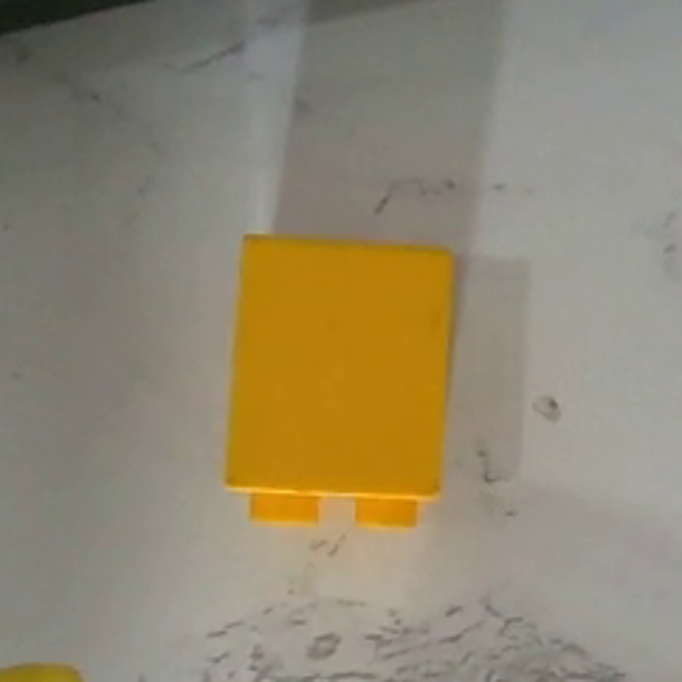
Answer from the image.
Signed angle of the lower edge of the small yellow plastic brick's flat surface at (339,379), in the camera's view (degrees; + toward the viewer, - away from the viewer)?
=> 7
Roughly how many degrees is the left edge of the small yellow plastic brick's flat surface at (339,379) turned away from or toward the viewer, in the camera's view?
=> away by 2°
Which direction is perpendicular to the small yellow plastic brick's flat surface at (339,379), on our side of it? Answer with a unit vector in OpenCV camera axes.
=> x=-0.03, y=-0.16, z=-0.99
